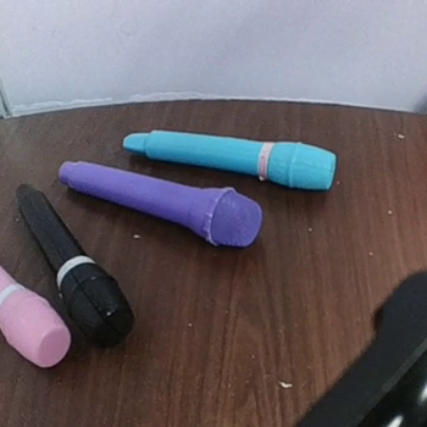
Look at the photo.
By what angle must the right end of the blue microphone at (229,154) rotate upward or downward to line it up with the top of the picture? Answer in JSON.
{"turn": "up", "degrees": 9}
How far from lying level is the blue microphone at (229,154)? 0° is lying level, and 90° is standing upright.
3°
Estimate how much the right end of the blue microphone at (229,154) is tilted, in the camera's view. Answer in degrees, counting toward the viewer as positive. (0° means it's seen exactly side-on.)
25
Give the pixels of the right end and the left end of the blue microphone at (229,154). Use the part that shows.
(334,173) and (123,140)
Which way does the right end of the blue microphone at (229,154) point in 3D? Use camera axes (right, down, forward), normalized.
x=0.90, y=0.19, z=-0.40
